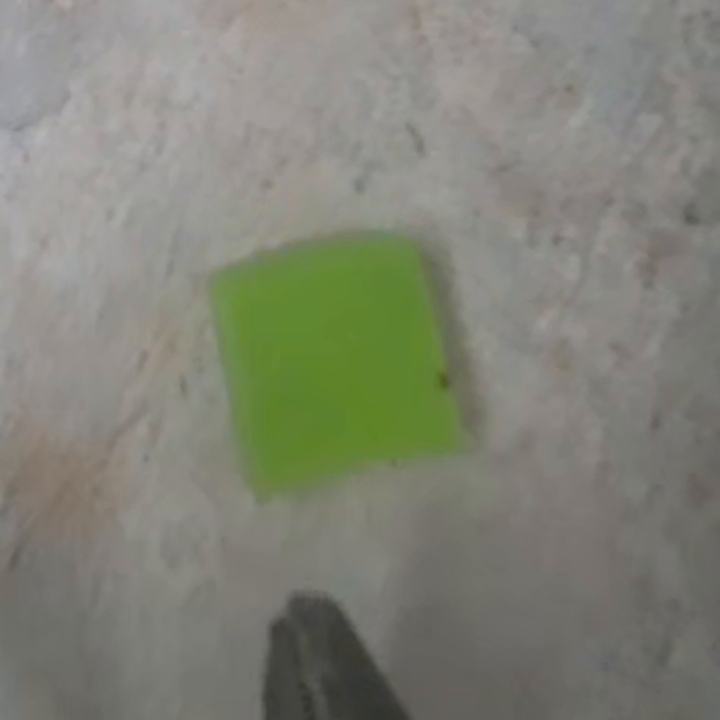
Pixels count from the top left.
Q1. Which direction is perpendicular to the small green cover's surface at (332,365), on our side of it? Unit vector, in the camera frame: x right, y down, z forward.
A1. (0.18, 0.25, -0.95)

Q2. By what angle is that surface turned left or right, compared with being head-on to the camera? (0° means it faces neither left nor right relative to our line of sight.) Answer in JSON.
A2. {"direction": "right", "degrees": 10}

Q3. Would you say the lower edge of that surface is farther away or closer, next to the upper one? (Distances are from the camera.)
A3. farther away

